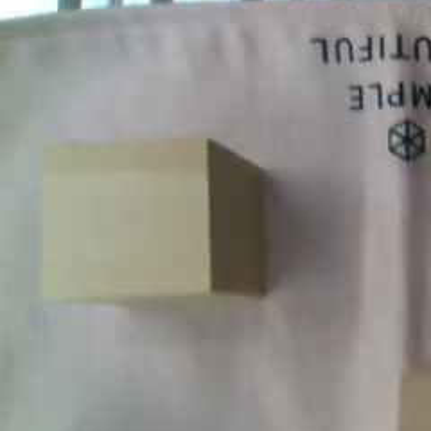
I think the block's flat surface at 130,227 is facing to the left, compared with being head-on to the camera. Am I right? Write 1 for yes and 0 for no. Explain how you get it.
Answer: Normal (right, down, forward): x=-0.38, y=-0.11, z=-0.92
Result: 1
